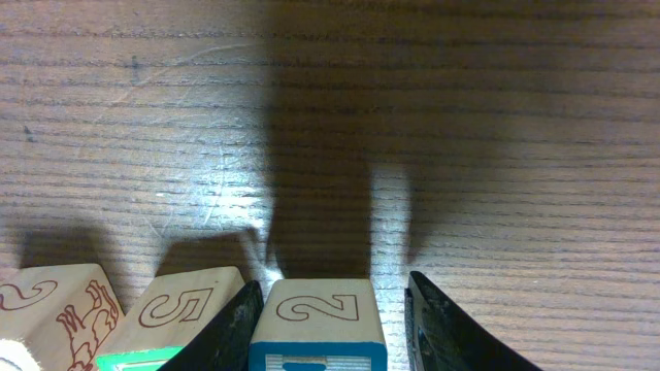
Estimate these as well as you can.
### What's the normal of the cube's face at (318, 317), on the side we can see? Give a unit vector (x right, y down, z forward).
x=-0.03, y=-0.97, z=-0.26

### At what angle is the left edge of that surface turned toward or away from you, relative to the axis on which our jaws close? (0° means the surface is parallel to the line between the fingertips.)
Away from me by 2 deg

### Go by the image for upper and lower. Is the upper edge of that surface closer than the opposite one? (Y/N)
N

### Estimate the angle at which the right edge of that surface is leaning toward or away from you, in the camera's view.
Toward me by 4 deg

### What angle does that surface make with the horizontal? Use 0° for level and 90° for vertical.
81 deg

